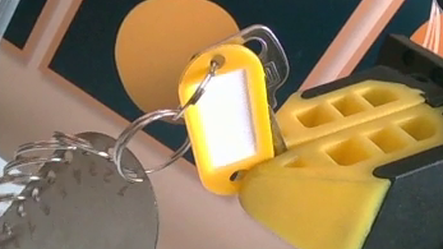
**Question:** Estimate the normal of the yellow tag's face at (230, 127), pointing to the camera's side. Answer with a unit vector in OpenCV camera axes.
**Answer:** (0.31, 0.57, -0.76)

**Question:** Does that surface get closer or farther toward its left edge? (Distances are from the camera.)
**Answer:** Closer

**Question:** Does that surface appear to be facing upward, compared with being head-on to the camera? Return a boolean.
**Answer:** False

